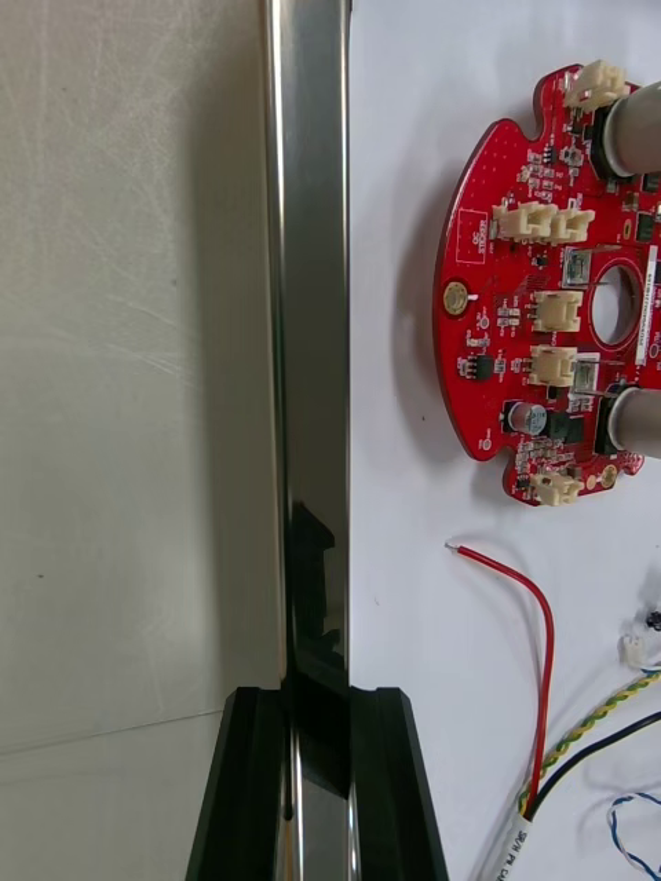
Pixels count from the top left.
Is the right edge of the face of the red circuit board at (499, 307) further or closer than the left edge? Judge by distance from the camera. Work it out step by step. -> Normal (right, down, forward): [0.37, 0.20, -0.91]
Result: further
